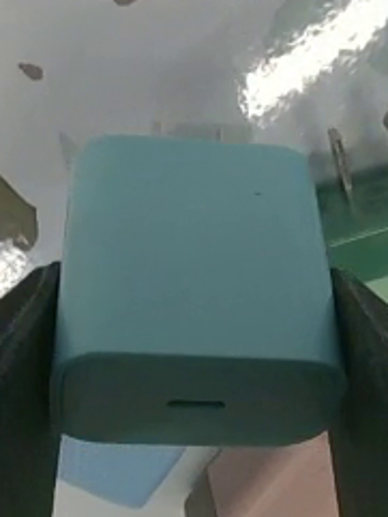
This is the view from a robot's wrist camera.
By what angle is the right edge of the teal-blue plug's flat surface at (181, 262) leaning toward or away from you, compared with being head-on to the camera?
away by 6°
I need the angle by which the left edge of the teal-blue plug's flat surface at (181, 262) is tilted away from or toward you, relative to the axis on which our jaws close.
toward by 6°
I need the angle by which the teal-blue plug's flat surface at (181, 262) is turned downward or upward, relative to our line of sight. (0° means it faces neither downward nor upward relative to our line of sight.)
up by 39°
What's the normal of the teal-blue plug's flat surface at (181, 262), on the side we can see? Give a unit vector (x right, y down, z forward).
[0.09, -0.63, -0.77]
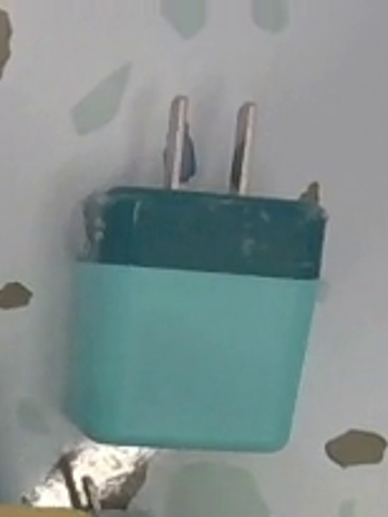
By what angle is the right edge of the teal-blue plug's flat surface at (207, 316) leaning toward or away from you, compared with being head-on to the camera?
away by 16°
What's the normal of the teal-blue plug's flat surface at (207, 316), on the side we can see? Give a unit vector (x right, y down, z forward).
[0.26, 0.02, -0.96]
